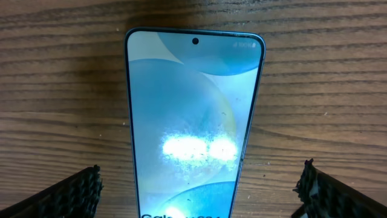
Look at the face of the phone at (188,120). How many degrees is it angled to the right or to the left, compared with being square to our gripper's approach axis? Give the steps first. Normal (right, down, forward): (0.01, 0.42, -0.91)
Fingers: (0.01, -0.44, 0.90)
Result: Right by 1°
